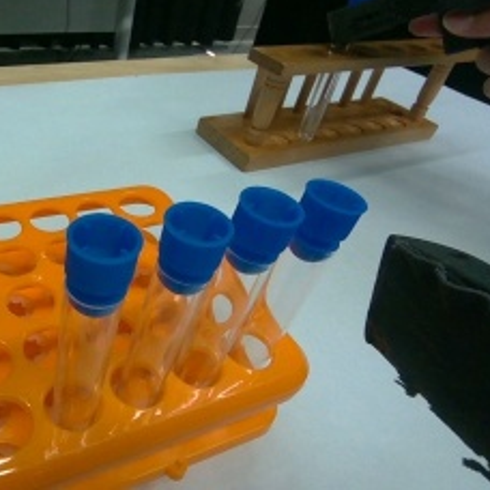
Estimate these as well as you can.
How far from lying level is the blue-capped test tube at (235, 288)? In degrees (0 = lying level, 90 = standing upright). 89°
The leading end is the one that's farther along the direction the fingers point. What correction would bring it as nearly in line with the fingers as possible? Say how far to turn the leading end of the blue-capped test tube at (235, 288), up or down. turn it up by 67°
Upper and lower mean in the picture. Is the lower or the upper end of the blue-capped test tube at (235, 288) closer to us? the upper end
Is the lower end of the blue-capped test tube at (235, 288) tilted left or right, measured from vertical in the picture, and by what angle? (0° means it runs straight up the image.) left by 24°
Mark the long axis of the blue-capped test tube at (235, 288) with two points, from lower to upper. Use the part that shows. (191, 385) and (278, 190)
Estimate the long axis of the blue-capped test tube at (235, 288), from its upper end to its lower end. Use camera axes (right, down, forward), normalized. [-0.30, 0.74, 0.60]
